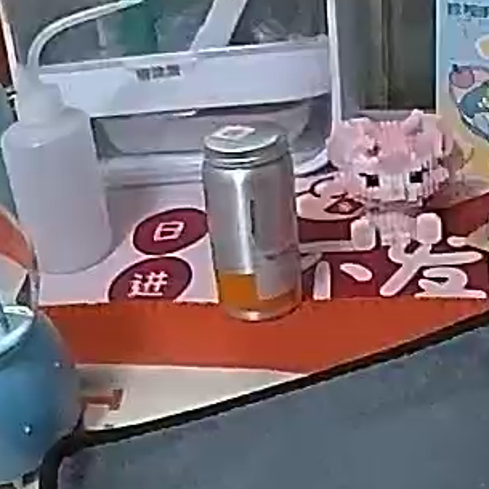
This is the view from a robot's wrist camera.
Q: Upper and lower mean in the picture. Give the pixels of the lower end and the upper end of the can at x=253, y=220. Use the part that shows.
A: x=263, y=319 and x=245, y=121
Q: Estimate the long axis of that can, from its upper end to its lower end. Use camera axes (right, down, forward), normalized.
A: [0.11, 0.92, 0.39]
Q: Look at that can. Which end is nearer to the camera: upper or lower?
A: The upper end
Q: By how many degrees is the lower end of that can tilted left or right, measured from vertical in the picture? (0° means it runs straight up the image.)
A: 5° right
